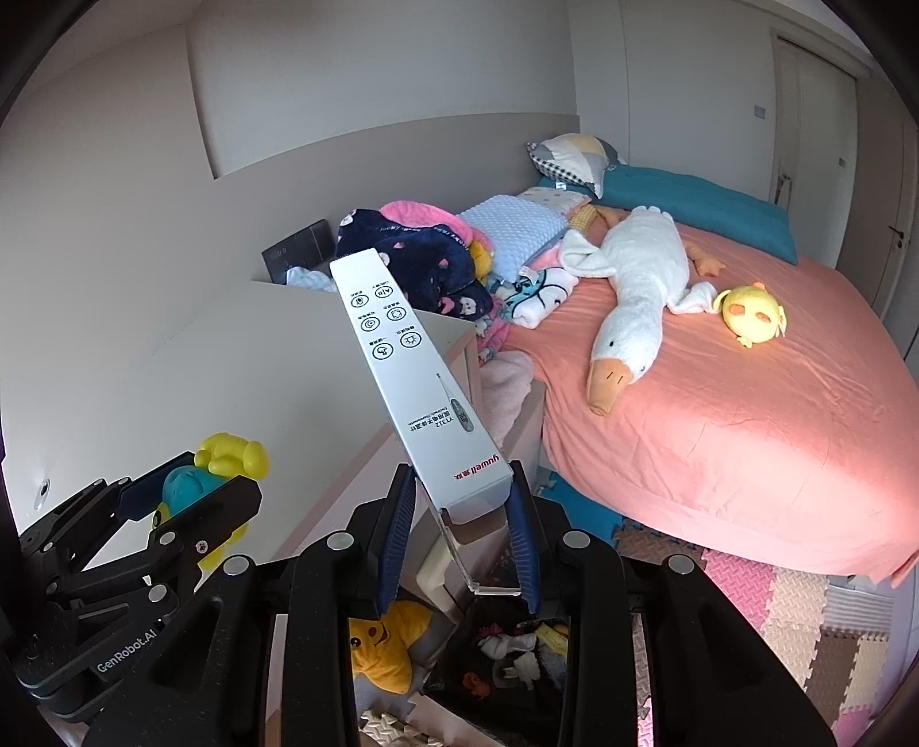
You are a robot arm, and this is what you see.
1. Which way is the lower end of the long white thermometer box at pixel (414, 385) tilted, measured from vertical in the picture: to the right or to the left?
To the right
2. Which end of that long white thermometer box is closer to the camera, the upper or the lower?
The lower end
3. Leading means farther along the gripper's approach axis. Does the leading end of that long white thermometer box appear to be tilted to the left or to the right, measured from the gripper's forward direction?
To the left
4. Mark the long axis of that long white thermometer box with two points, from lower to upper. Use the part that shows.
(484, 515) and (349, 253)
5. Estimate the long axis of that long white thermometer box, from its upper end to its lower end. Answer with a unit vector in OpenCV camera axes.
x=0.44, y=0.70, z=-0.56
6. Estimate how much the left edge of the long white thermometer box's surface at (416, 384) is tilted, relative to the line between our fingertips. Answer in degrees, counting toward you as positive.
0
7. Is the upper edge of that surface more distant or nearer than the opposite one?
More distant
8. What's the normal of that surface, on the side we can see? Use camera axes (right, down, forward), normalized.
x=0.00, y=-0.62, z=-0.78
